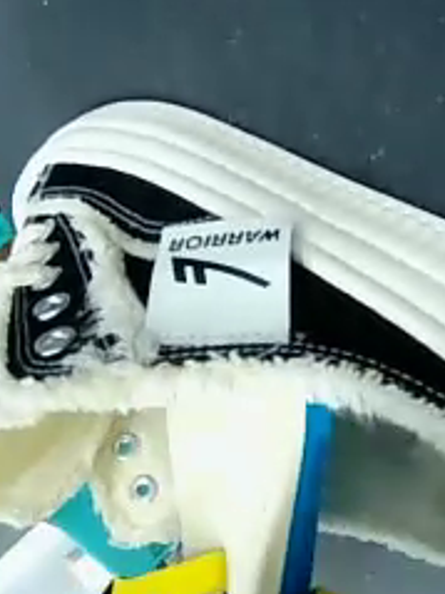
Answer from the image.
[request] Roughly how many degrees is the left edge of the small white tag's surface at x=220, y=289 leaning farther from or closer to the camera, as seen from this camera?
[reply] 19° farther.
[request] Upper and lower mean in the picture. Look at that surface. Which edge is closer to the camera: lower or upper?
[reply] Lower.
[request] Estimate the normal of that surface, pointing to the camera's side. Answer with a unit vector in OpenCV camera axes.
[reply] (-0.29, -0.43, -0.85)
